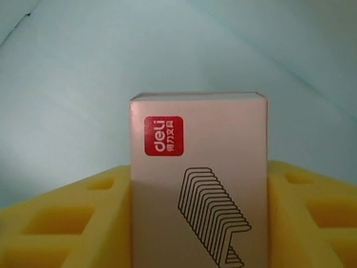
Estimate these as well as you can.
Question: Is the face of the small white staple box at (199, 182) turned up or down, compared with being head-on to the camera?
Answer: down

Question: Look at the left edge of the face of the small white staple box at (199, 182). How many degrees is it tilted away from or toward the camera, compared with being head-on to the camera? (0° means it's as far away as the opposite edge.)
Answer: 0°

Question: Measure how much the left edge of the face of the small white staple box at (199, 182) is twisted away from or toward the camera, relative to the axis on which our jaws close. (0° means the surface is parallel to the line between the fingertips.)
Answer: 0°

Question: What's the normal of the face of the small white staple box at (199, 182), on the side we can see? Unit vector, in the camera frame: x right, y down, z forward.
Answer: [-0.06, 0.22, -0.97]

